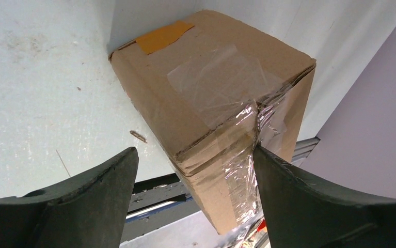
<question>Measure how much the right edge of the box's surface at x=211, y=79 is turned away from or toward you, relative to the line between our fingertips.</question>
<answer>Toward by 8°</answer>
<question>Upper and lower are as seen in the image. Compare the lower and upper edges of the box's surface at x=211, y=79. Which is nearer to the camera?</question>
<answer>Lower</answer>
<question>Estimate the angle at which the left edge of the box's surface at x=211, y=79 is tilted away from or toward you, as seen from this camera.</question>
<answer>Away by 9°</answer>
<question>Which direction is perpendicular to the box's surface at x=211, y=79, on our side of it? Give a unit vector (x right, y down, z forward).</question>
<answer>x=-0.15, y=-0.59, z=-0.79</answer>
